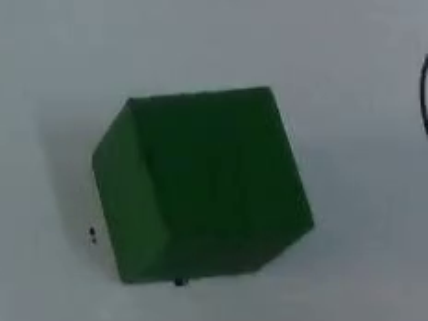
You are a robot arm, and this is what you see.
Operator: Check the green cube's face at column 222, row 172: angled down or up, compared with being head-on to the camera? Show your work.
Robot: Normal (right, down, forward): [0.34, -0.39, -0.86]
Result: up
